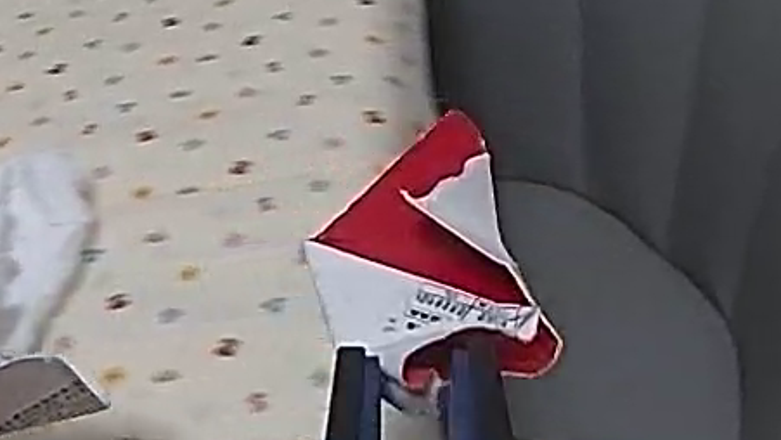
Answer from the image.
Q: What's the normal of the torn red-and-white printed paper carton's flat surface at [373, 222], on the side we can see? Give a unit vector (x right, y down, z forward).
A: (-0.06, -0.62, -0.78)
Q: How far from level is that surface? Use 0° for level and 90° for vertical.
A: 10°
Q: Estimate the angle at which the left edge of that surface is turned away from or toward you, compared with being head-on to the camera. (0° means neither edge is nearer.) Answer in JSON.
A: {"direction": "away", "degrees": 5}
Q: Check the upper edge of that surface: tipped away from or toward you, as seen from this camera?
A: away
